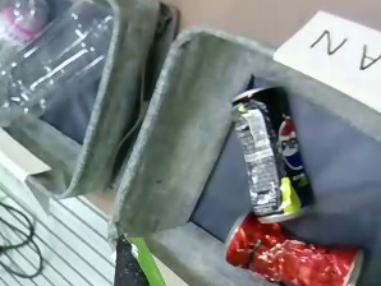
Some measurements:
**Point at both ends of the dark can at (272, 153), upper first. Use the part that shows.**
(253, 89) and (286, 219)

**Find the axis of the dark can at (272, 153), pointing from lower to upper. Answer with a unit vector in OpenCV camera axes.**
(-0.26, -0.96, 0.12)

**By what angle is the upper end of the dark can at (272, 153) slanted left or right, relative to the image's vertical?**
14 degrees left

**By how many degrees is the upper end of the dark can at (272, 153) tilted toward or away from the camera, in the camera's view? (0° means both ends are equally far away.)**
3 degrees away

